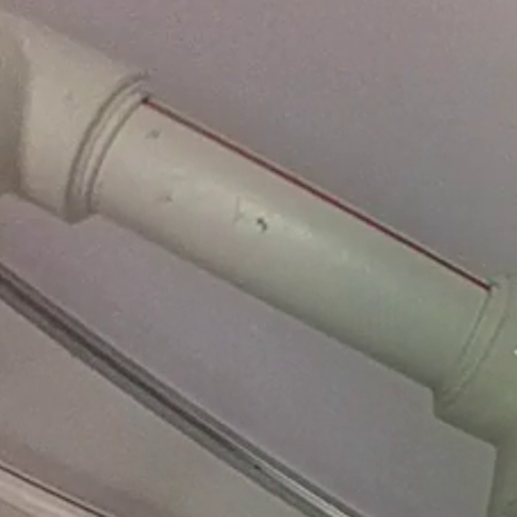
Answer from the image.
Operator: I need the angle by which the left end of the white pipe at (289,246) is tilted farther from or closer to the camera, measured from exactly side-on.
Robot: farther from the camera by 5 deg
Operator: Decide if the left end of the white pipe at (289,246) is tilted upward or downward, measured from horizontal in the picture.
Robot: upward
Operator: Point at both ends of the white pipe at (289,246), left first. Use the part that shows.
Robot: (112,141) and (464,351)
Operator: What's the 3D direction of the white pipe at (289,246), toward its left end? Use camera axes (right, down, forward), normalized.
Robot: x=-0.85, y=-0.51, z=0.10
